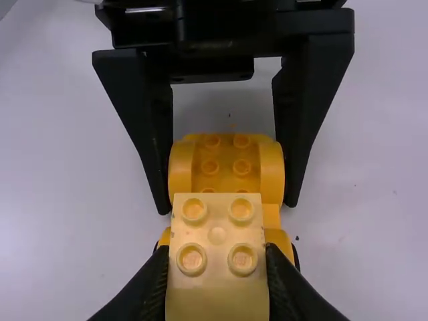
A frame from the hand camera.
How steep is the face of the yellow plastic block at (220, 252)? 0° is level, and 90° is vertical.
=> 1°
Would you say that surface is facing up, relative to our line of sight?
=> yep
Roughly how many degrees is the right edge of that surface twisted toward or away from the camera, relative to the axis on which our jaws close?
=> 2° toward
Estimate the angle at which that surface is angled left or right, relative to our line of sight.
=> 2° left
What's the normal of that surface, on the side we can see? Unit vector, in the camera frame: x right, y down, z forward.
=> (-0.05, -0.52, -0.85)
